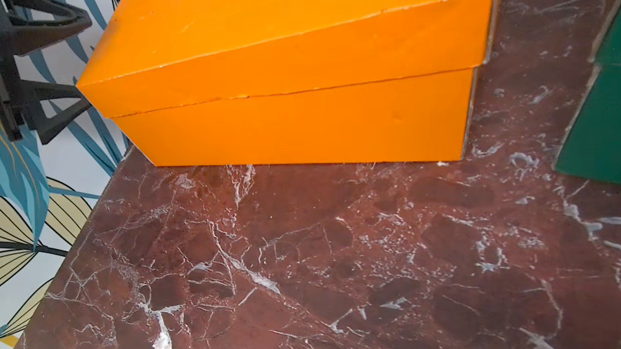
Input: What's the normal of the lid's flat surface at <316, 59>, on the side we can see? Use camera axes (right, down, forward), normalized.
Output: x=-0.27, y=0.79, z=-0.55
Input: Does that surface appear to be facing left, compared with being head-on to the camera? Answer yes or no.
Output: Yes
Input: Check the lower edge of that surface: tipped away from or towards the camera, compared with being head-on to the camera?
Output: Away
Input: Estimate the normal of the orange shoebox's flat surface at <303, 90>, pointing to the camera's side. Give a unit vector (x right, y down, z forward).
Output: x=-0.25, y=0.81, z=-0.53
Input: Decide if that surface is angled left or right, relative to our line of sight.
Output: Left
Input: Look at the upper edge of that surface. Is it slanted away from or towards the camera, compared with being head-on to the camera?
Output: Towards
